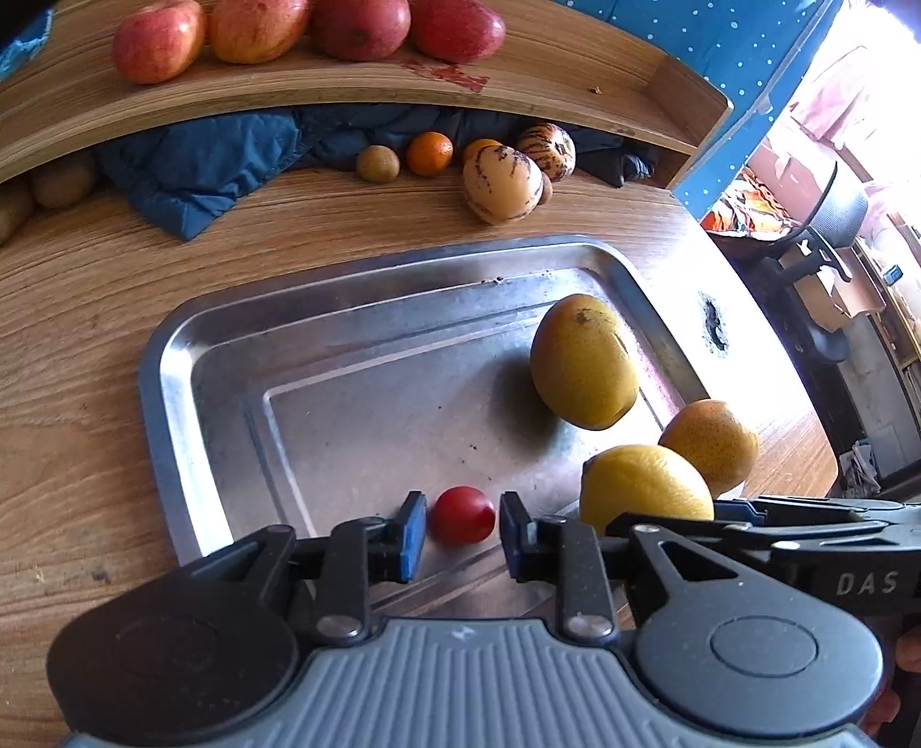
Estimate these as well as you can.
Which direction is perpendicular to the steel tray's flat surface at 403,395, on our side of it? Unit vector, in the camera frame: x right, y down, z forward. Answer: (0.31, -0.46, -0.83)
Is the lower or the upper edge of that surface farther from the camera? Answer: Upper
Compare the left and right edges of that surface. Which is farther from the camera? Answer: Right
